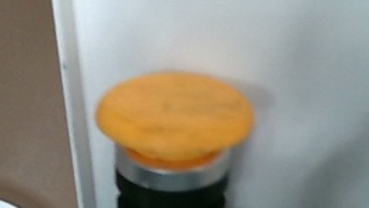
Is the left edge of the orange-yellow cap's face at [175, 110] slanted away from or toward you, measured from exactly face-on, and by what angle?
Away from me by 3°
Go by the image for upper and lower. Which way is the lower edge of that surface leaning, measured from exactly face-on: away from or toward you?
Toward me
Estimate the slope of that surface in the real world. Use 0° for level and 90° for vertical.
58°
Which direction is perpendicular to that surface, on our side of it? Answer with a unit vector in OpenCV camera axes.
(-0.03, -0.58, -0.81)
